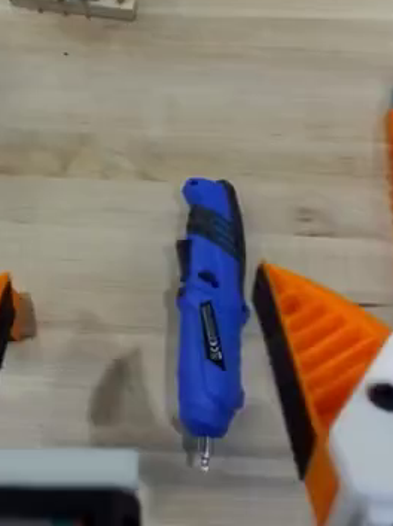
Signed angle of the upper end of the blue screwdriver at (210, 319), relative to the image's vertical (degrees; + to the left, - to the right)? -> -1
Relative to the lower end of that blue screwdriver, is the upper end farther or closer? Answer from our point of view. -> farther
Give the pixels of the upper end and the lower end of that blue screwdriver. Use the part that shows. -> (212, 177) and (207, 470)
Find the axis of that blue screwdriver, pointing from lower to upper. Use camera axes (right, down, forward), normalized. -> (0.03, -0.94, 0.34)
